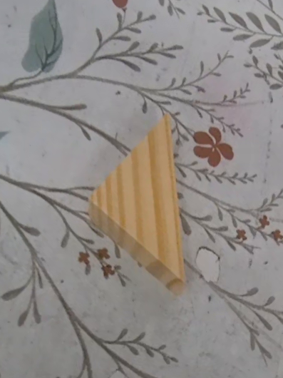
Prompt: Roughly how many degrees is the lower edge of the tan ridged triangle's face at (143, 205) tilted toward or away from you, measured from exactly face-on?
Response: 28° toward

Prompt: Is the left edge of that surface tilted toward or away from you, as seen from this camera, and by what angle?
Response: 5° toward

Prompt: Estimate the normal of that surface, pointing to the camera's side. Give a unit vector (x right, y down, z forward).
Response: (0.08, -0.49, -0.87)

